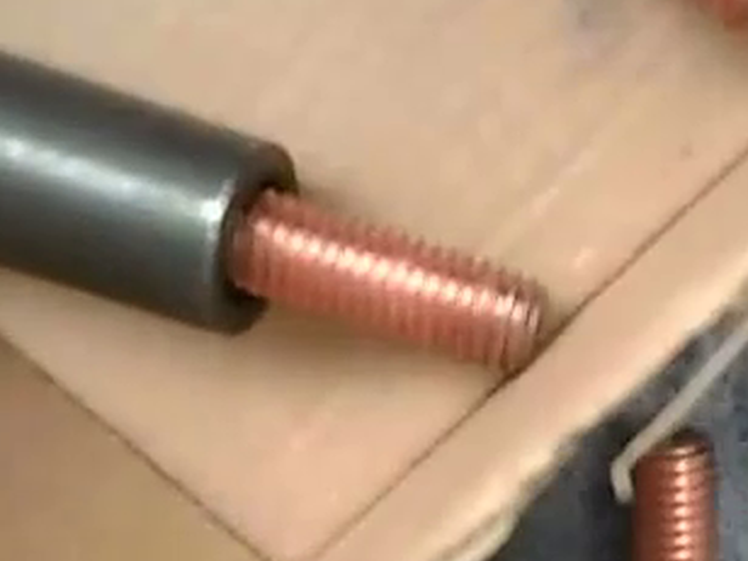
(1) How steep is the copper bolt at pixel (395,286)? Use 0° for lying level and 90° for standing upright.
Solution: 4 deg
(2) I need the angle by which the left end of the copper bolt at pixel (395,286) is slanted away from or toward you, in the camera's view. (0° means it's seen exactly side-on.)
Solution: 11 deg away
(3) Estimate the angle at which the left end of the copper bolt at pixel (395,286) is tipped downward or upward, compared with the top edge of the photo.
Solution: 17 deg up
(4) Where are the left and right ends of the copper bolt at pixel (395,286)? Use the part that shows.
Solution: (232,235) and (543,332)
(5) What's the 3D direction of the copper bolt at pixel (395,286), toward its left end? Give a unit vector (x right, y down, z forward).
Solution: [-0.94, -0.27, 0.20]
